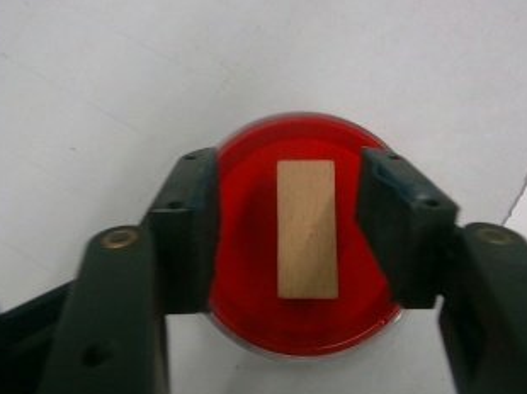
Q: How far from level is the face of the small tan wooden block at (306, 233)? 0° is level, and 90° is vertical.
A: 1°
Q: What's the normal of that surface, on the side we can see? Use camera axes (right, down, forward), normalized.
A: [-0.04, -0.15, -0.99]
